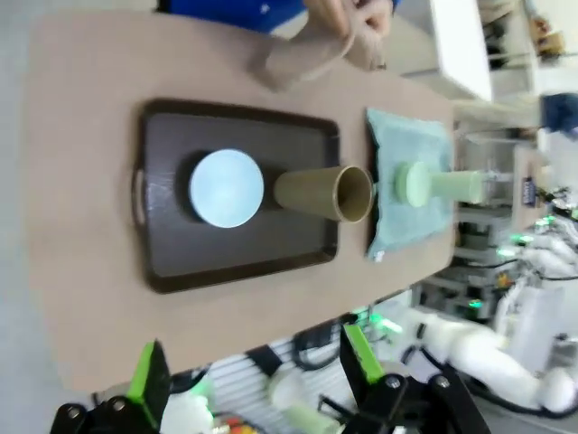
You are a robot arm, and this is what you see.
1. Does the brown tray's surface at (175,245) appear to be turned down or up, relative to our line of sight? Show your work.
Normal (right, down, forward): (0.61, 0.10, -0.79)
Result: Down.
